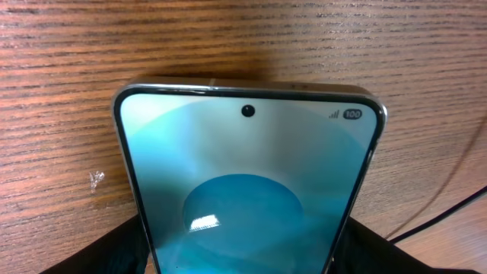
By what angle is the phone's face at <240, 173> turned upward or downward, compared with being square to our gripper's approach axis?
4 deg down
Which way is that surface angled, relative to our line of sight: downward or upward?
Down
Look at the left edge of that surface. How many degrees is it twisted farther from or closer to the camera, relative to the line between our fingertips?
1 deg closer
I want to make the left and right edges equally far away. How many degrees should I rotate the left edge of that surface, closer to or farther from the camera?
0 deg
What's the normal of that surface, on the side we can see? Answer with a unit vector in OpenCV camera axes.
x=0.02, y=0.50, z=-0.86
